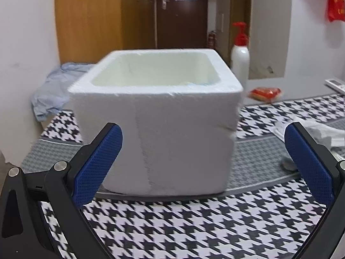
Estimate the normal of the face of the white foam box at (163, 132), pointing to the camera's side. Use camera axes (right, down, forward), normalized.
[-0.01, 0.59, -0.81]

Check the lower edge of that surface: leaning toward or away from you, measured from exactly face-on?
away from me

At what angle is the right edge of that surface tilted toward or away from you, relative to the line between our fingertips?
7 degrees away from me

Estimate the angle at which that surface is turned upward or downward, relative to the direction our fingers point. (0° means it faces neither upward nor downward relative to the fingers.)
3 degrees downward

